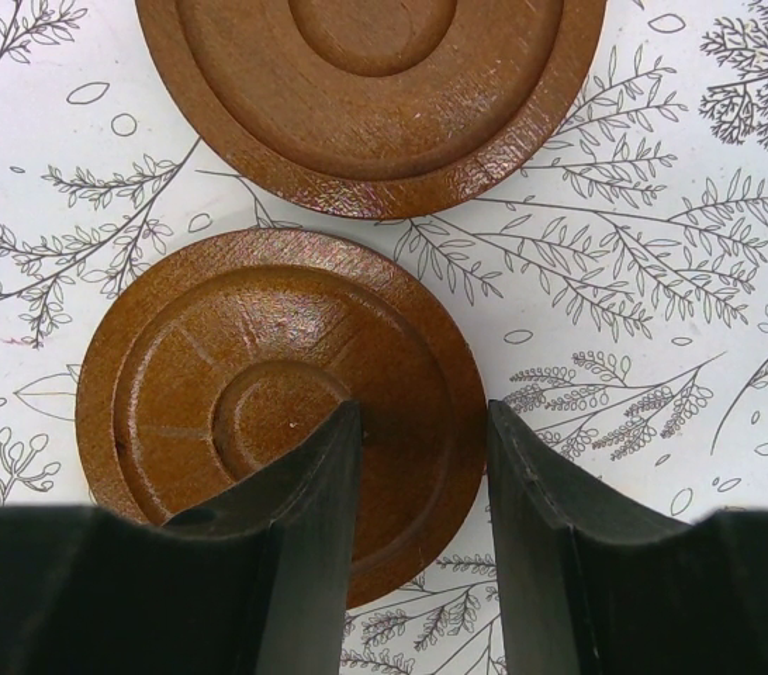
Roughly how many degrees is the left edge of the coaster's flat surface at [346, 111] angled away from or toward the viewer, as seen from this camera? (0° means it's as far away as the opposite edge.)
Away by 6°
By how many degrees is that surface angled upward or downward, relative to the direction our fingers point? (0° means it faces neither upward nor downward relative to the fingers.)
Up by 41°
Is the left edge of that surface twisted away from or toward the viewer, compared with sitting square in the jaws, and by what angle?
Toward by 2°
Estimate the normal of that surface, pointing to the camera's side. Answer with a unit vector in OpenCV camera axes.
x=-0.05, y=0.15, z=-0.99
